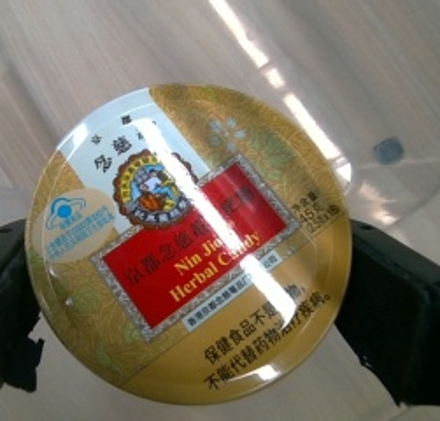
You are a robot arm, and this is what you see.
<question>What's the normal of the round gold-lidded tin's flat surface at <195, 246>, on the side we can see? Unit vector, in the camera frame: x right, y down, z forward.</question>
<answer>x=0.18, y=-0.20, z=-0.96</answer>
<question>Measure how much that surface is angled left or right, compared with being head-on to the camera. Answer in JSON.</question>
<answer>{"direction": "right", "degrees": 7}</answer>
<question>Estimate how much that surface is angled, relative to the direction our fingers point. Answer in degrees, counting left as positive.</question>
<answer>1</answer>
